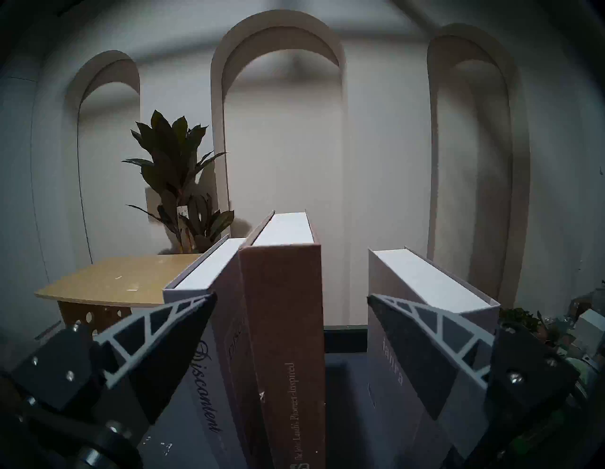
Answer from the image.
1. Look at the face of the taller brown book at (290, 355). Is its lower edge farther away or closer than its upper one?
Farther away
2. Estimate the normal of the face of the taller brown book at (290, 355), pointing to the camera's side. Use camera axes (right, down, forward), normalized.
x=0.02, y=0.21, z=-0.98
